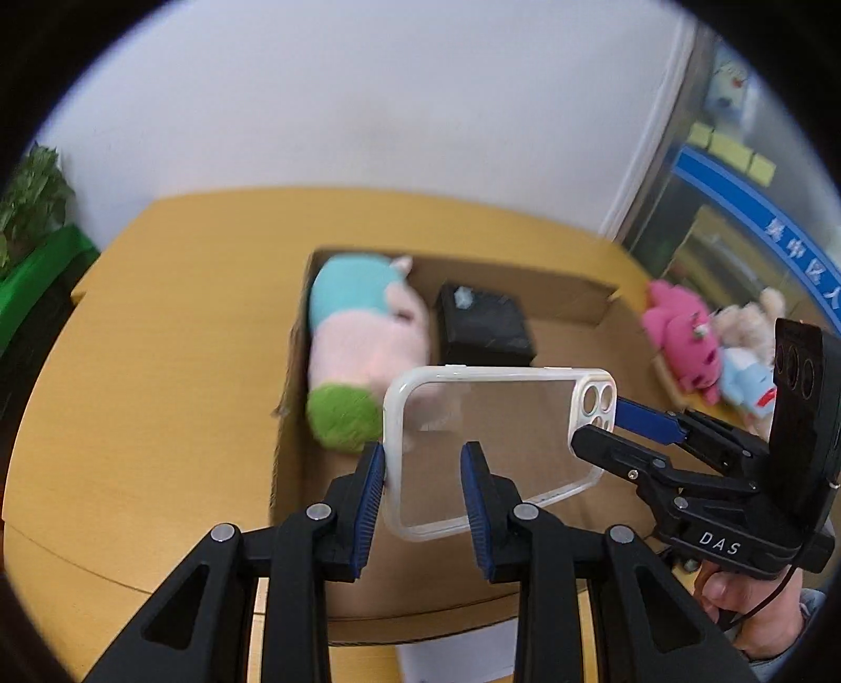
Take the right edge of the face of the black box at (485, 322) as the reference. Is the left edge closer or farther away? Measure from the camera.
Closer
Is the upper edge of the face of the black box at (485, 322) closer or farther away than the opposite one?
Farther away
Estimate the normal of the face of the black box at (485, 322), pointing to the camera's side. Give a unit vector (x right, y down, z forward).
x=0.24, y=-0.67, z=-0.70
